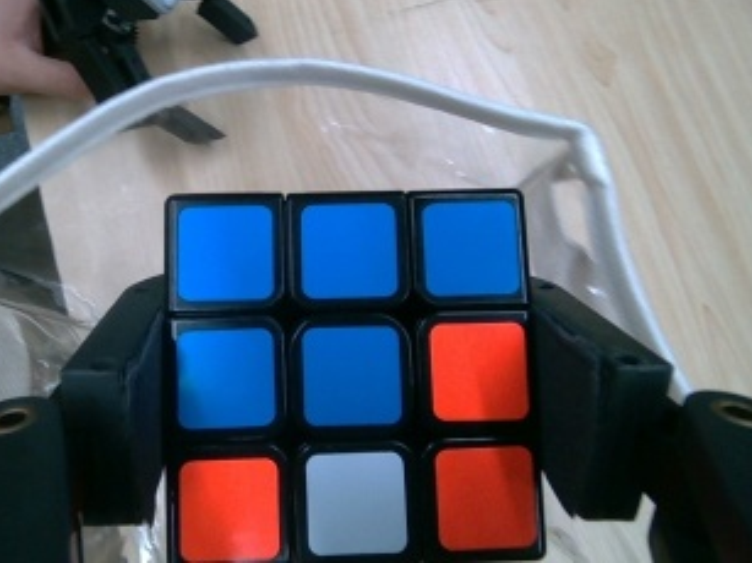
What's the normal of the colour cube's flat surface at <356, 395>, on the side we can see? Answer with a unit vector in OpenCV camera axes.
[0.17, -0.11, -0.98]
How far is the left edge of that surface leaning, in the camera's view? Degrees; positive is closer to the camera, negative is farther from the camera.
8
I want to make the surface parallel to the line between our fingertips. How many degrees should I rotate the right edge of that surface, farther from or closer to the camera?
0°.
